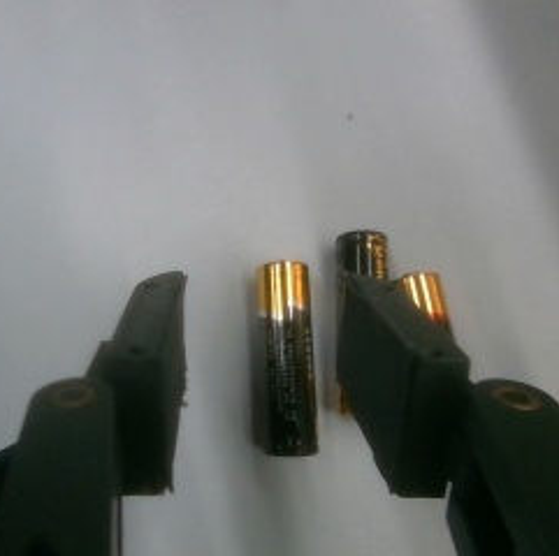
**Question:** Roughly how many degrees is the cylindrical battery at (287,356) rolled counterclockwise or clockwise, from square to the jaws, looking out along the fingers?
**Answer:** counterclockwise by 2°

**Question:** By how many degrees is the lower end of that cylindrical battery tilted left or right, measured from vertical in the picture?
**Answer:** right by 3°

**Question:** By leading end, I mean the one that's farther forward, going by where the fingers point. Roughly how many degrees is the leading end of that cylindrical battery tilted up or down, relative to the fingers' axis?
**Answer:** up by 60°

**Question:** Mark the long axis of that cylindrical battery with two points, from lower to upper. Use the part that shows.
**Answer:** (293,455) and (282,262)

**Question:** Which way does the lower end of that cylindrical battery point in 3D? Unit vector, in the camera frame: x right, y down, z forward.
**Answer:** x=0.06, y=0.98, z=-0.20

